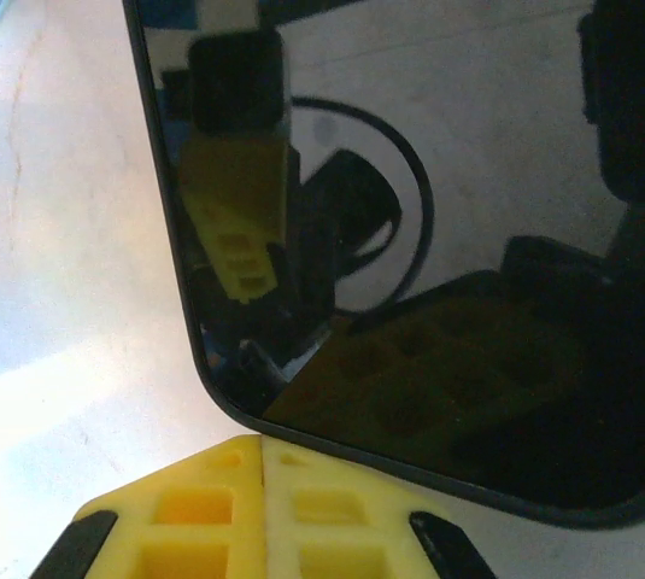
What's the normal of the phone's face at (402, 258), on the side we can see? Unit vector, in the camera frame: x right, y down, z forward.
x=-0.50, y=0.26, z=-0.83
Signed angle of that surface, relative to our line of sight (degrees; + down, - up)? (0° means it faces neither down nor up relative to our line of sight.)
13
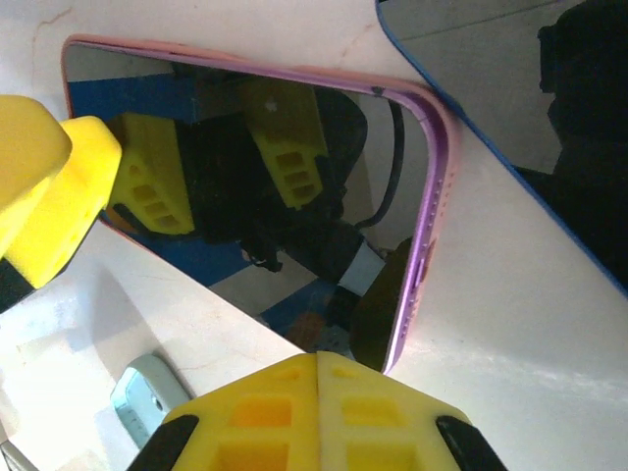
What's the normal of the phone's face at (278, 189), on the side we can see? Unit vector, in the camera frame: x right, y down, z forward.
x=-0.57, y=0.37, z=-0.73
